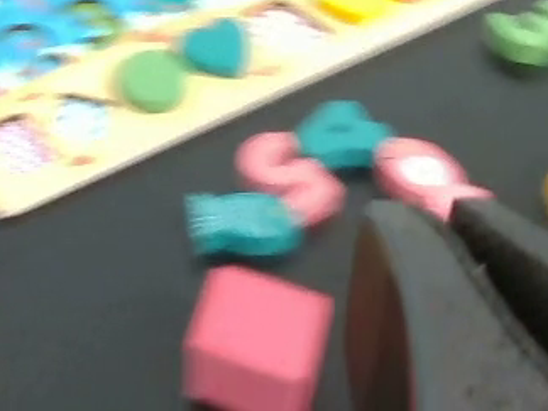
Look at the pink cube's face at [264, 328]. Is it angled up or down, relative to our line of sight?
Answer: Up
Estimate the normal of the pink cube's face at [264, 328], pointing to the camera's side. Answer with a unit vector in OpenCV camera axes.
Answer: (0.12, -0.63, -0.76)
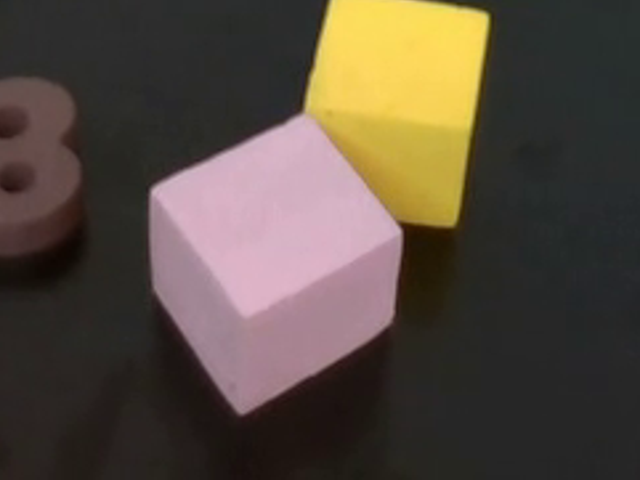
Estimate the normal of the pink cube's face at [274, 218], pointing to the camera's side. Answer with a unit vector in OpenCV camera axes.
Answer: (0.08, -0.58, -0.81)
